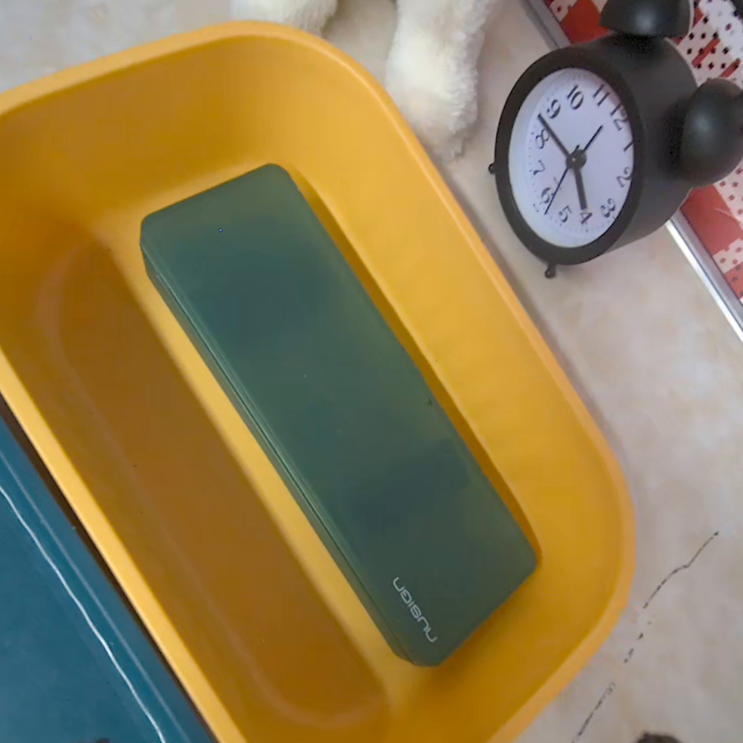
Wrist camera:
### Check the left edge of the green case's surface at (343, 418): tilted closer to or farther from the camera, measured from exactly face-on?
Closer.

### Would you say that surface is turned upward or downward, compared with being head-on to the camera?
Up.

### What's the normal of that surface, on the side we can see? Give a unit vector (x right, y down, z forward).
[0.29, -0.36, -0.89]

